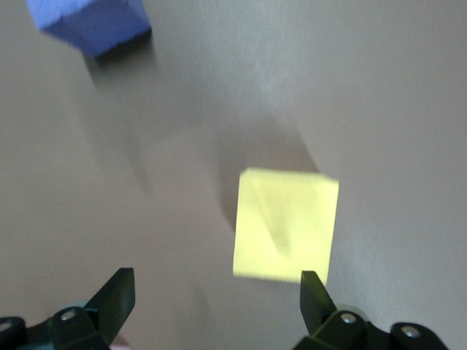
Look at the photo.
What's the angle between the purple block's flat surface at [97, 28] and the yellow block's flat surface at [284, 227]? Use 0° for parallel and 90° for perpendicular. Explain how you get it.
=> Normal (right, down, forward): [0.37, 0.93, 0.04]
Other normal: [-0.13, 0.10, -0.99]
Result: 90°
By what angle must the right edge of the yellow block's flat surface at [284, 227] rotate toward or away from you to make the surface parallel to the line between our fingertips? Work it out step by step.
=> Normal (right, down, forward): [-0.13, 0.10, -0.99]
Line between the fingertips: [1.00, -0.02, -0.01]
Result: turn it 7° away from me
